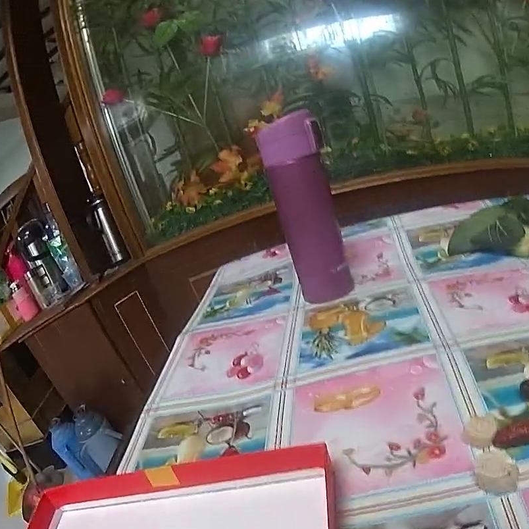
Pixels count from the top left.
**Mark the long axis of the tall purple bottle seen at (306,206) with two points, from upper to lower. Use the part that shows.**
(284,114) and (330,300)

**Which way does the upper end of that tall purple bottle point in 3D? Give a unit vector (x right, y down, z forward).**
[-0.31, -0.90, -0.32]

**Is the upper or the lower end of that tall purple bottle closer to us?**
the upper end

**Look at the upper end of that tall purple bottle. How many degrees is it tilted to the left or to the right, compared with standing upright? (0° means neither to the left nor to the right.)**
2° to the right

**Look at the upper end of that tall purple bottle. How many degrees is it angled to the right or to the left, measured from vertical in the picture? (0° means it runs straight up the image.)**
14° to the left

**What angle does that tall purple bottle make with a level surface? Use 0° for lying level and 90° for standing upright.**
88°

